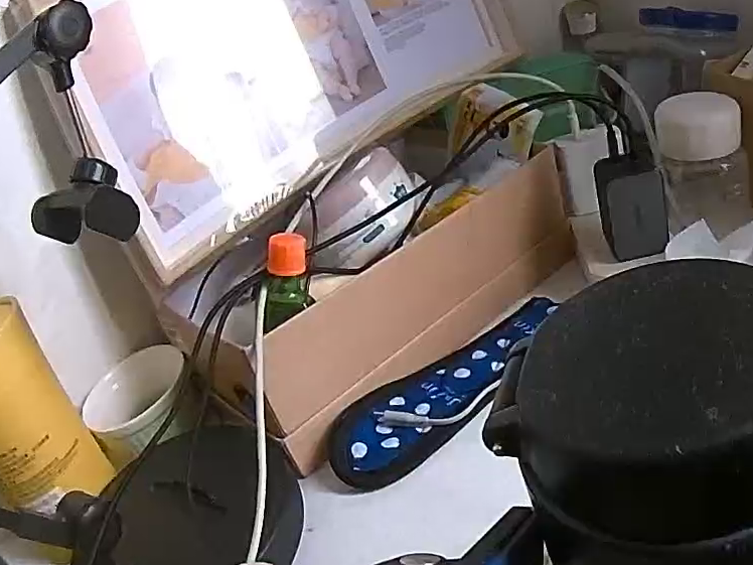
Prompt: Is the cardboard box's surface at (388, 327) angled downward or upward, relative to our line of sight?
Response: Down.

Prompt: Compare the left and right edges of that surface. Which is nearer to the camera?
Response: Left.

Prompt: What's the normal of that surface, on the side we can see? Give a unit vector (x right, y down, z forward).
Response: [0.59, 0.22, -0.78]

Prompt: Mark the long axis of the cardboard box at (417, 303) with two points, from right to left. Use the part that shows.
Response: (582, 193) and (259, 418)

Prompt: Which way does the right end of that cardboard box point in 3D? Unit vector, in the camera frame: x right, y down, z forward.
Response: [0.76, -0.48, 0.44]

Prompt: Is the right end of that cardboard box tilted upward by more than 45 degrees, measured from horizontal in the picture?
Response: No.

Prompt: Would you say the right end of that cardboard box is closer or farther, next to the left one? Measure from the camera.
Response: Farther.

